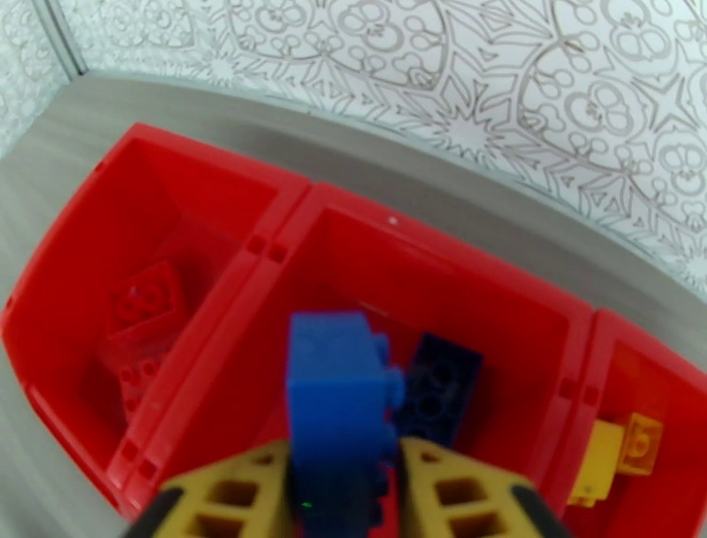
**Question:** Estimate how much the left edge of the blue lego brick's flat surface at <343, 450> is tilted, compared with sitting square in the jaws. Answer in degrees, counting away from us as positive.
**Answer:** -5

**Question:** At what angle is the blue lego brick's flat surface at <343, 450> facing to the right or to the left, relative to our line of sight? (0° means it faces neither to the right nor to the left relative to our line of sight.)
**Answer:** Right by 5 degrees

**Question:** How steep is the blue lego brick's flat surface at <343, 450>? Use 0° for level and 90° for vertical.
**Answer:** 40 degrees

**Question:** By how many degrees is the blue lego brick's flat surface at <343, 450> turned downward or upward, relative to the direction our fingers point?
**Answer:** Up by 15 degrees

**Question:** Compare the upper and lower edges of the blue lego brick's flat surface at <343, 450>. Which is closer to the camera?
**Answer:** Upper

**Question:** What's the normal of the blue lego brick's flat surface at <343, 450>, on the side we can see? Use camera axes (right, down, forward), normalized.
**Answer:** [0.09, 0.21, -0.97]

